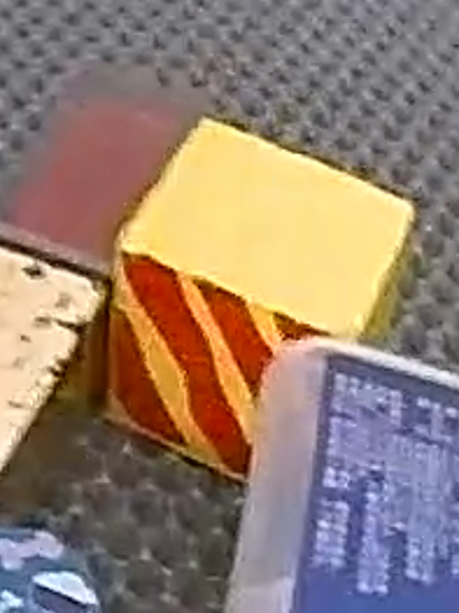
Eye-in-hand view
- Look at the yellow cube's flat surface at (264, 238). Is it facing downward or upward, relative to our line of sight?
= up
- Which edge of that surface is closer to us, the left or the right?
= left
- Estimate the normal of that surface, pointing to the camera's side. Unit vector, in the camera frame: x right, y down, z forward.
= (0.12, -0.72, -0.69)
